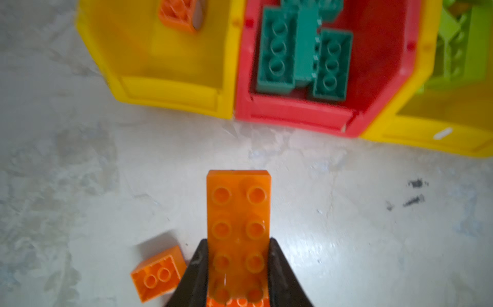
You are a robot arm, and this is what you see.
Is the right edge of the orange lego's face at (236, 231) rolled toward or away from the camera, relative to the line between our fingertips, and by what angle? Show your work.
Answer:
Normal (right, down, forward): (0.01, 0.01, -1.00)
Line between the fingertips: (1.00, 0.00, 0.07)
Result: 3 deg toward.
